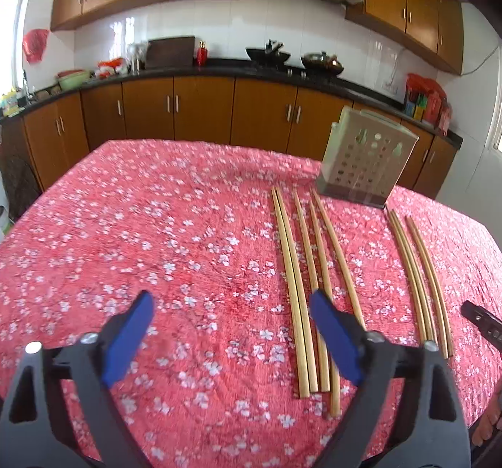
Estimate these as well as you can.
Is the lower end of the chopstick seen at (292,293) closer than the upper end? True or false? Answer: True.
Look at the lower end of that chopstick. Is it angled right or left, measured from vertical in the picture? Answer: Right.
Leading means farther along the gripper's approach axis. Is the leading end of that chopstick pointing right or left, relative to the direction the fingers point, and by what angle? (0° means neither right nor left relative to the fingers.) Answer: Right by 2°.
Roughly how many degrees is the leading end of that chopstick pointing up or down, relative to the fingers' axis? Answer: Up by 29°.
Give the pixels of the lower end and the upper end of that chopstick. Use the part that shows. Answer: (304,397) and (272,187)
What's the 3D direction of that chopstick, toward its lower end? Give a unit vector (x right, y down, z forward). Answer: [0.03, 0.69, -0.72]
